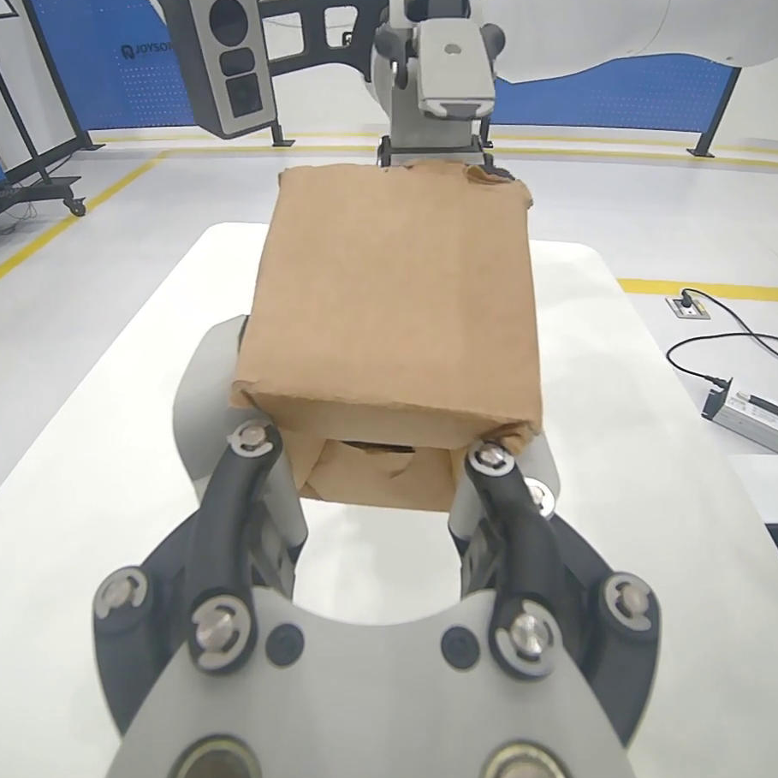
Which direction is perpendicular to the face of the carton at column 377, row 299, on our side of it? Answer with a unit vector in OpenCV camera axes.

(0.07, -0.42, -0.90)

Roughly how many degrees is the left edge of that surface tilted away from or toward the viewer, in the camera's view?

Toward by 3 deg

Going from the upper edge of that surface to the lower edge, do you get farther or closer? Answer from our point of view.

Closer

